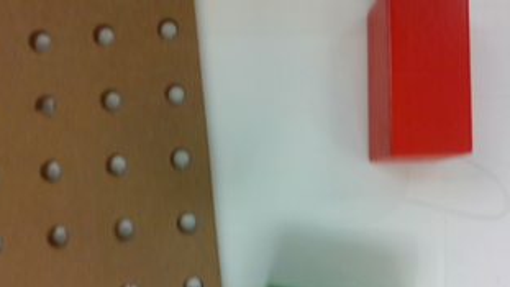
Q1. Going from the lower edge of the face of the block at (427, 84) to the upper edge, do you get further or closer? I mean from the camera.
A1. Further.

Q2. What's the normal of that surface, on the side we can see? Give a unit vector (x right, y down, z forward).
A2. [0.01, -0.12, -0.99]

